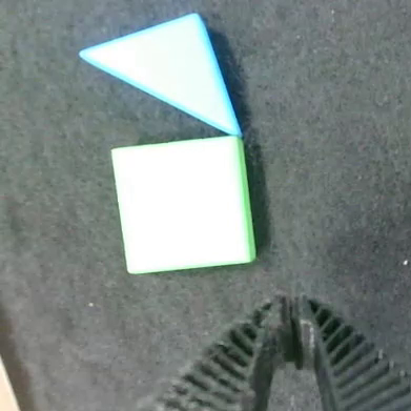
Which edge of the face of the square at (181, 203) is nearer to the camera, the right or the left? Right
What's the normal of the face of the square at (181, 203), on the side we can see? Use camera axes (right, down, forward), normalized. x=-0.31, y=0.02, z=-0.95
